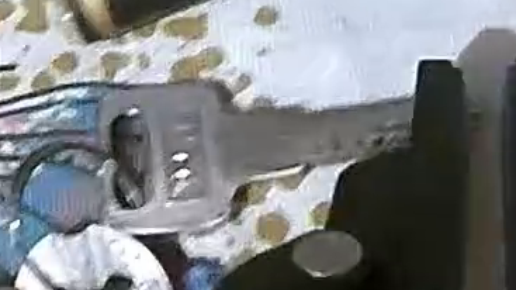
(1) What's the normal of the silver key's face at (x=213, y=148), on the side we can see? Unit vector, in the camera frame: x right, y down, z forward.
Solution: x=-0.11, y=-0.29, z=-0.95
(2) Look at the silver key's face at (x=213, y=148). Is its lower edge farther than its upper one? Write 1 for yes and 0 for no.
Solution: 0
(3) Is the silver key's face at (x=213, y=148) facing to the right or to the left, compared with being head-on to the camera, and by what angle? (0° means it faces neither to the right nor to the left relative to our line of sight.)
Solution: to the left by 10 degrees
